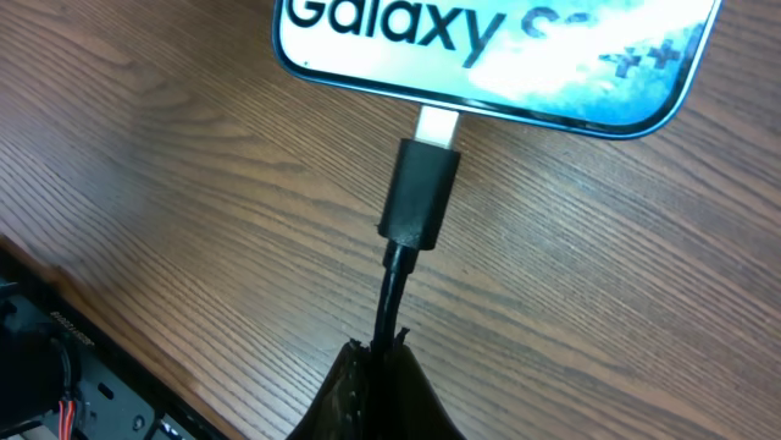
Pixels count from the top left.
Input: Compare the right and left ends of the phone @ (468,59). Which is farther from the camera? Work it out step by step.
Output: Ends: left (272,43); right (693,78)
Axis, right to left (right, down, forward): [-0.95, -0.18, 0.24]
Result: left
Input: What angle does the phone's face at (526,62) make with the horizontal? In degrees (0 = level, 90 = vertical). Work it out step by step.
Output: Normal (right, down, forward): [-0.27, 0.18, -0.94]
Up: [-0.20, -0.04, -0.98]
Result: 13 degrees
